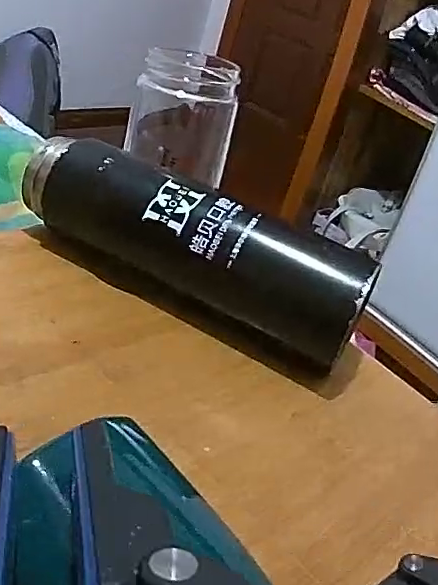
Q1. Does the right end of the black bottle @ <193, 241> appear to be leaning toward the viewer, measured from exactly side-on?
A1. Yes.

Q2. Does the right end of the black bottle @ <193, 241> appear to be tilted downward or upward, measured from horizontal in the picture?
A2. Down.

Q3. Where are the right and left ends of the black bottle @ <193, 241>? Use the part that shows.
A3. <356, 323> and <27, 164>

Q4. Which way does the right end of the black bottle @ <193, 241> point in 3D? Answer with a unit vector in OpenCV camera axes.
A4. x=0.86, y=0.44, z=-0.25

